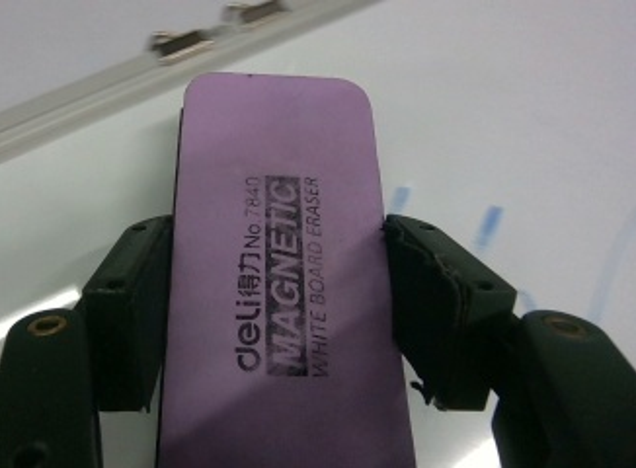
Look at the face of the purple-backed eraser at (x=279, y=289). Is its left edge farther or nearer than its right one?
Nearer
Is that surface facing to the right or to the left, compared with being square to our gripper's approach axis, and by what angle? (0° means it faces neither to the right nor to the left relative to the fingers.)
Right by 4 degrees
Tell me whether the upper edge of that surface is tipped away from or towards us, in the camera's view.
Away
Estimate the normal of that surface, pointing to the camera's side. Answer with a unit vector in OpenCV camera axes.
x=0.22, y=-0.38, z=-0.90
